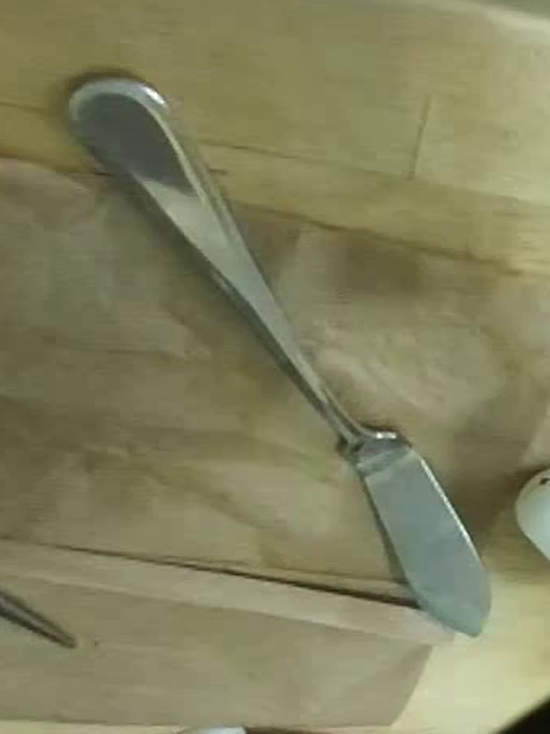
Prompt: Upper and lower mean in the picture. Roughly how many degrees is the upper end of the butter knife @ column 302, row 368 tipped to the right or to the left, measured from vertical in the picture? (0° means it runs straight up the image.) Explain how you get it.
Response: Ends: upper column 89, row 77; lower column 489, row 624
Result: left by 36°

